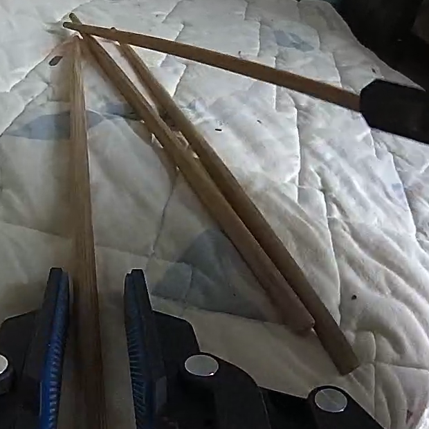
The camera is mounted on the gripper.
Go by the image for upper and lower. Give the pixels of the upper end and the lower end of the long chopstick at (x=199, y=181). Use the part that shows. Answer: (x=84, y=36) and (x=306, y=331)
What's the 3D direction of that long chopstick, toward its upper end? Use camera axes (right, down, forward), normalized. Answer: [-0.52, -0.71, 0.46]
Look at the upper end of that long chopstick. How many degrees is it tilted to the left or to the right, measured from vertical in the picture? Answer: 37 deg left
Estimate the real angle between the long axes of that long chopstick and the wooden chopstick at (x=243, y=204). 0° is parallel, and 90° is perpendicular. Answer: 3 deg
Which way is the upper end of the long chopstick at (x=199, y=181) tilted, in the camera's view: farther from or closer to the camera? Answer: Farther
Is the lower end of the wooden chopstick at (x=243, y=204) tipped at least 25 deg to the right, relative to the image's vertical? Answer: Yes
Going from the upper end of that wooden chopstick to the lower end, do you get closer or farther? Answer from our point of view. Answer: Closer
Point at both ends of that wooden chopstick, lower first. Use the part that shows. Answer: (x=353, y=370) and (x=119, y=45)
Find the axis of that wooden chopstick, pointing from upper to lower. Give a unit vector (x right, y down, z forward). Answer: [0.48, 0.72, -0.51]
